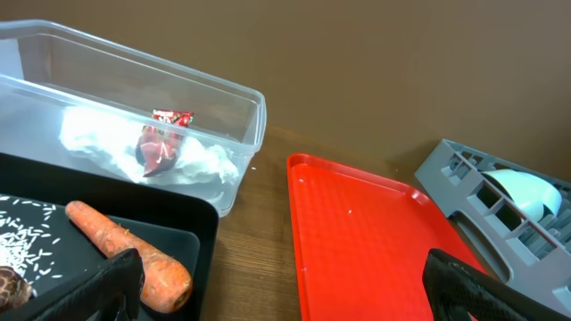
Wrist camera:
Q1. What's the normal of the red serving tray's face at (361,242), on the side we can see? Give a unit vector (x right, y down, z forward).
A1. (0.34, -0.81, -0.48)

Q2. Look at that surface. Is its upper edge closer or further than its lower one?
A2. further

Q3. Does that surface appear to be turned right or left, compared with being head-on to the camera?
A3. right

